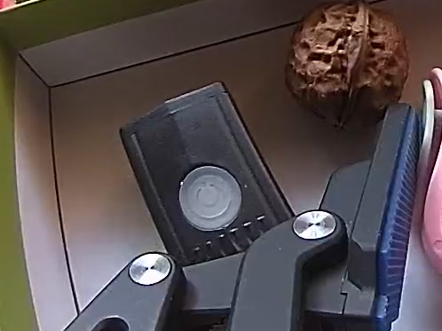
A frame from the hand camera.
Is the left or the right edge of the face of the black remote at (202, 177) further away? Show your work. Normal (right, down, forward): (-0.21, -0.31, -0.93)
Result: left
